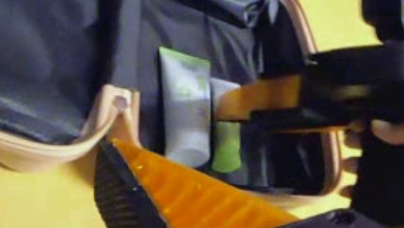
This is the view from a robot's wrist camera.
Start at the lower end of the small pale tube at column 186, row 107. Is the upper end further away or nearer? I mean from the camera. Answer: further away
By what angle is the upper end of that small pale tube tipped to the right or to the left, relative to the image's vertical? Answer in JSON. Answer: {"direction": "left", "degrees": 3}
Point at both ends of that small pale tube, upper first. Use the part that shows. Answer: column 180, row 46 and column 188, row 168
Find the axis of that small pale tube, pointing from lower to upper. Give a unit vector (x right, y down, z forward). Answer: x=-0.09, y=-0.80, z=0.59
